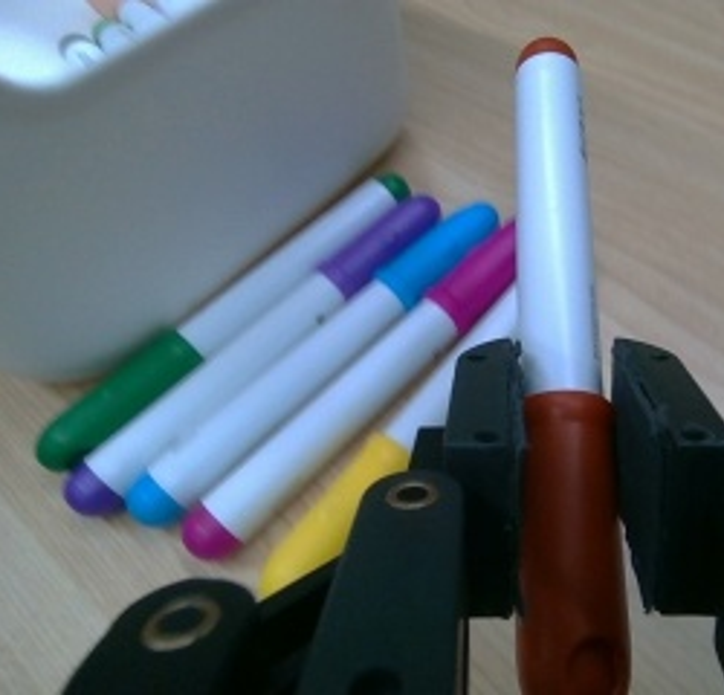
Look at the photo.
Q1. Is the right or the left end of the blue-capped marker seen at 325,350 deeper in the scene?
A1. Right.

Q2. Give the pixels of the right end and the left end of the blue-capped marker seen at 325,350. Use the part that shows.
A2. 491,206 and 135,517

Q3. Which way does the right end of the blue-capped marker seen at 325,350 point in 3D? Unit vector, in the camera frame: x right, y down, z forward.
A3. x=0.72, y=-0.66, z=0.22

